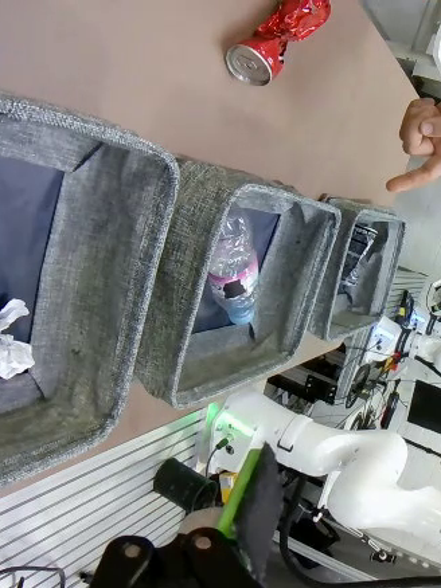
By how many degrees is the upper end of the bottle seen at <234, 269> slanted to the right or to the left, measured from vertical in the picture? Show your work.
Ends: upper <233, 212>; lower <236, 325>
Result: left by 2 degrees
